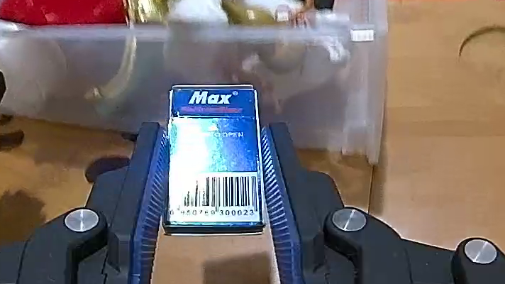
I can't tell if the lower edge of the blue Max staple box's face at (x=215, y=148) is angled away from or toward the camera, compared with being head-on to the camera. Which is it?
toward
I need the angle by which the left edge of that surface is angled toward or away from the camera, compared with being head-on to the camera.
toward by 1°
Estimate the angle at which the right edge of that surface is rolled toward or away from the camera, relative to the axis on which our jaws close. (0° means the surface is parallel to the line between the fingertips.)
0°
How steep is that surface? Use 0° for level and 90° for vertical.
16°
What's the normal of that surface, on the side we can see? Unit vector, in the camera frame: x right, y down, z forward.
x=0.08, y=-0.51, z=-0.85
